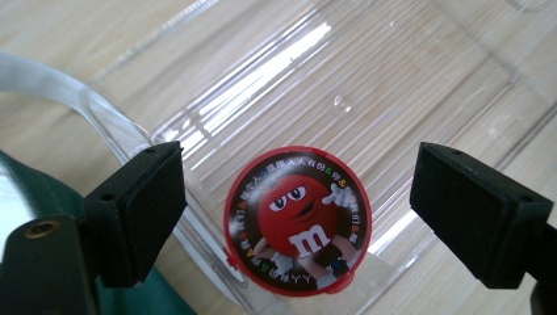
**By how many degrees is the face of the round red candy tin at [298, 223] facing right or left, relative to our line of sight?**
4° right

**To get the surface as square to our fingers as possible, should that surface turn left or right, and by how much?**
0°

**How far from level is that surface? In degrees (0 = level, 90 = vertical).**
3°

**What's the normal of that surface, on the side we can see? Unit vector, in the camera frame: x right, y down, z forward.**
(0.00, -0.22, -0.98)

